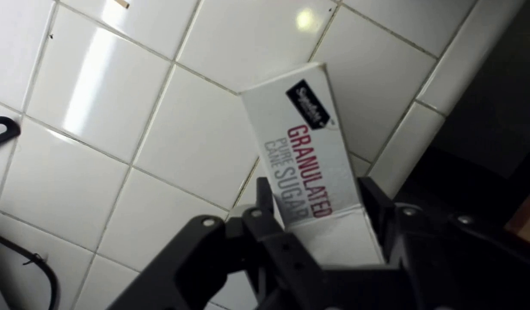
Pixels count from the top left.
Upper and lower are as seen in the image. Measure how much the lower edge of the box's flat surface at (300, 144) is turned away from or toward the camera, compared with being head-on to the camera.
Away by 11 deg.
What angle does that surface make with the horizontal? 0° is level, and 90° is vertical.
1 deg.
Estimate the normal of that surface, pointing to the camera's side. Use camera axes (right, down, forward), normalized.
[0.02, 0.23, -0.97]
